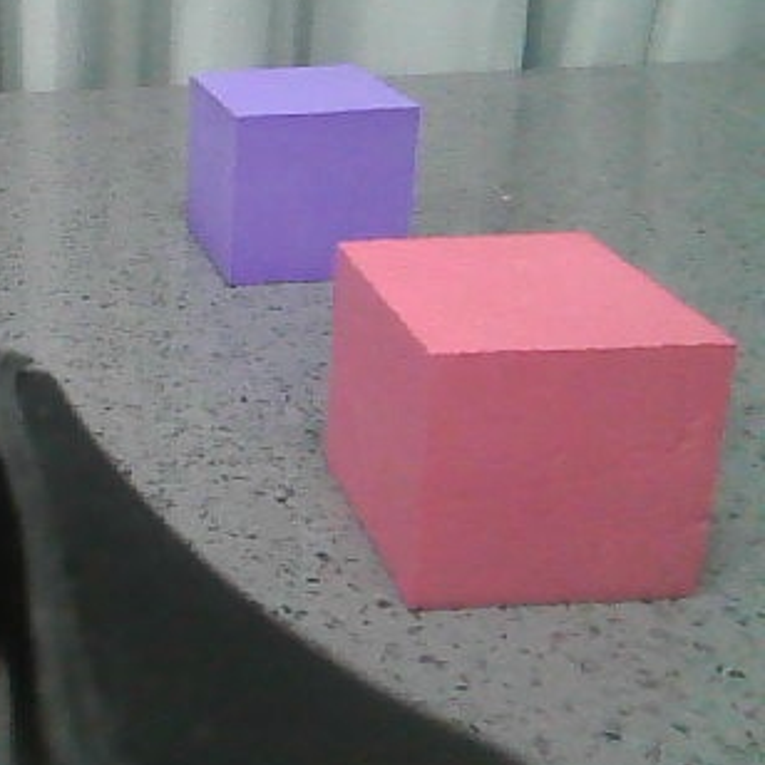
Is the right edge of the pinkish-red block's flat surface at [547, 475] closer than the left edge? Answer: No.
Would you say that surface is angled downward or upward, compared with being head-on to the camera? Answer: Downward.
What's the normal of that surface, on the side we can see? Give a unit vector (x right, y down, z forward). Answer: (0.29, 0.46, -0.84)
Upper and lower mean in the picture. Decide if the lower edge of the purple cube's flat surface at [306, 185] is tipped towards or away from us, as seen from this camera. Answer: Away from us.
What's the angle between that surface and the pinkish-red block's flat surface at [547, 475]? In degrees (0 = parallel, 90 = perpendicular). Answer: 3°.
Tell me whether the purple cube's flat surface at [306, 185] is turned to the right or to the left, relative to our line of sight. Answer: To the right.
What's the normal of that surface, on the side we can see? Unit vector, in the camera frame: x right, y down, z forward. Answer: (0.35, 0.47, -0.81)
